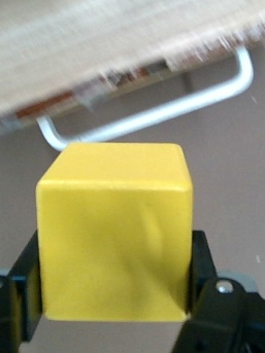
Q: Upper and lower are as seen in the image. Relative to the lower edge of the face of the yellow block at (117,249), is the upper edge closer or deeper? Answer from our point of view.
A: Closer.
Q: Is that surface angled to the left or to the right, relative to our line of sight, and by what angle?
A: 4° to the left.
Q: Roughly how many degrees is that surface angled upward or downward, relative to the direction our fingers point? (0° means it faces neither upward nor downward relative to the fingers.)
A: 2° downward.
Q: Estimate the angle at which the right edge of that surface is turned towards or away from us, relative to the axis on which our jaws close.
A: 0°.
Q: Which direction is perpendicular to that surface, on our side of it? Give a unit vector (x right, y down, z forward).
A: x=-0.02, y=0.31, z=-0.95
